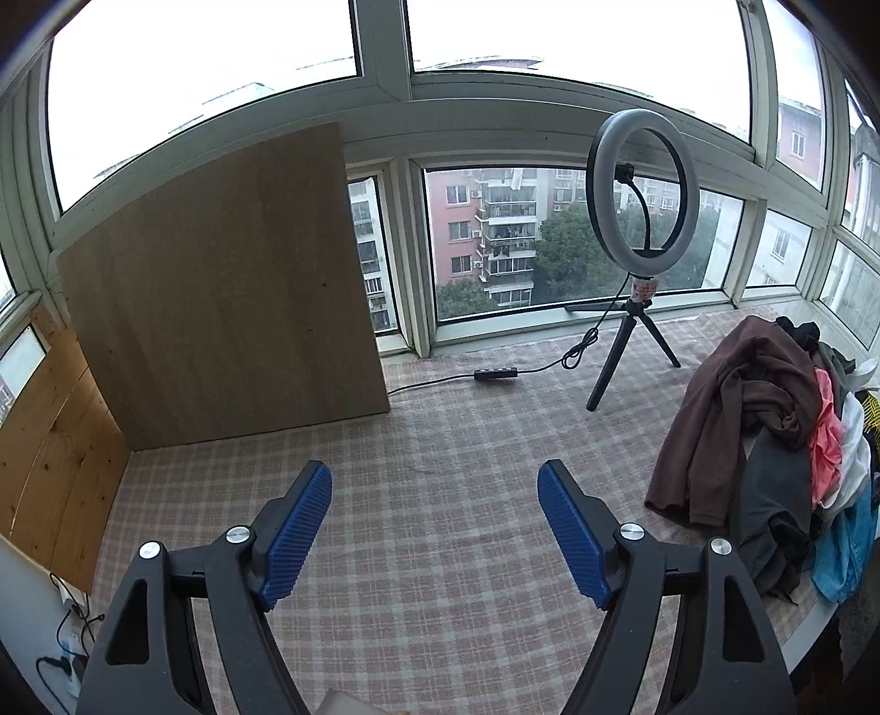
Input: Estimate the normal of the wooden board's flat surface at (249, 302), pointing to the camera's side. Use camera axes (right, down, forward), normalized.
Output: (0.18, 0.44, -0.88)
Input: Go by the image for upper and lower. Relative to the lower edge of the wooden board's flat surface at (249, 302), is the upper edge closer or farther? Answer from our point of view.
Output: closer
